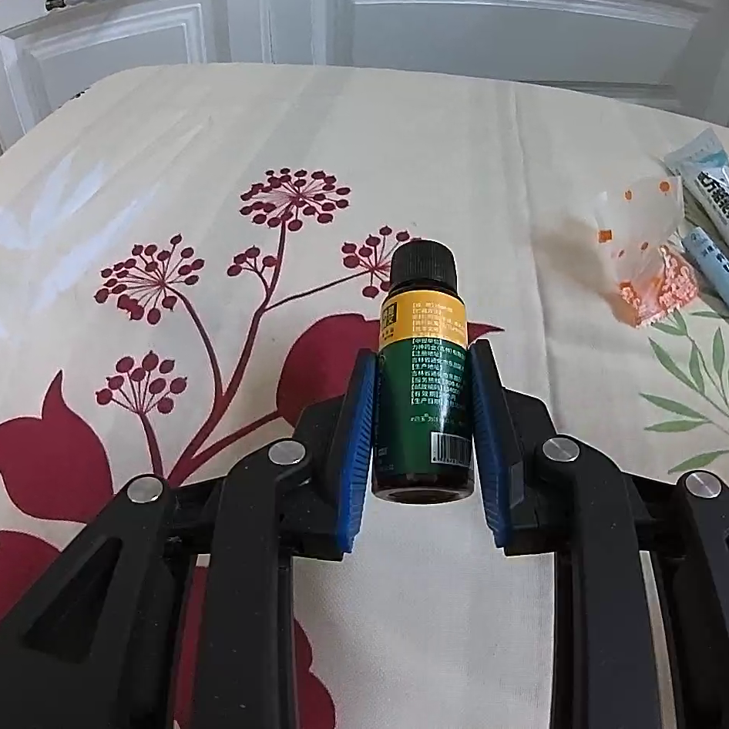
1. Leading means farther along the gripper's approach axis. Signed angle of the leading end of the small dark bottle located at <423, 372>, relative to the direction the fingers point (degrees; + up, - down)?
32
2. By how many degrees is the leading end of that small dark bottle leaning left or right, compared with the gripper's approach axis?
0°.
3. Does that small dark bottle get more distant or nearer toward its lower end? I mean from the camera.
Nearer.
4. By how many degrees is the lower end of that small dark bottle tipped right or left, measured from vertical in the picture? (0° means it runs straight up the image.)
Right by 1°.
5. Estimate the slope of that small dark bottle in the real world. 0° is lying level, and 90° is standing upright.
6°.
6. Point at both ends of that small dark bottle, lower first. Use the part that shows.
<425, 503> and <422, 239>
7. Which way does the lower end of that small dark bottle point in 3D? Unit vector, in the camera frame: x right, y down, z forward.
(-0.06, 0.88, -0.46)
